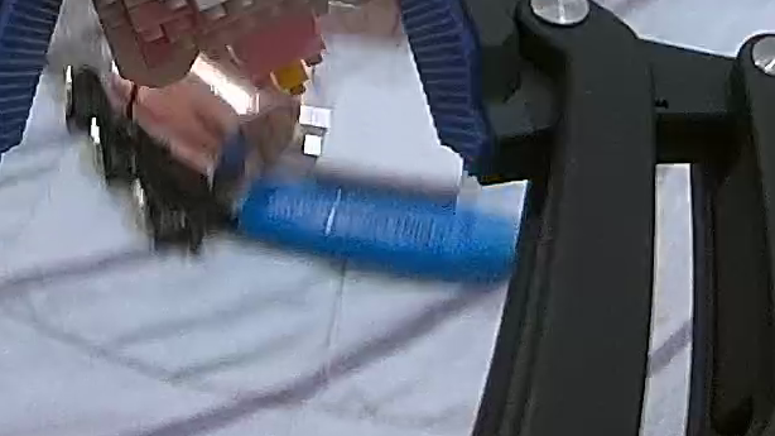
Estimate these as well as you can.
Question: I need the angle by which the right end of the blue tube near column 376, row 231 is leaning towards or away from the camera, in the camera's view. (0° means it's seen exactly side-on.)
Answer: towards by 6 degrees

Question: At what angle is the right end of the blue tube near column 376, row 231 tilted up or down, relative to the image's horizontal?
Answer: down by 11 degrees

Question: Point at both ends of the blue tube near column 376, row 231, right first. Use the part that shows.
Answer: column 515, row 252 and column 240, row 198

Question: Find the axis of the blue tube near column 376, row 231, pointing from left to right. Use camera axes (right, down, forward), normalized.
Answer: x=0.97, y=0.23, z=-0.10

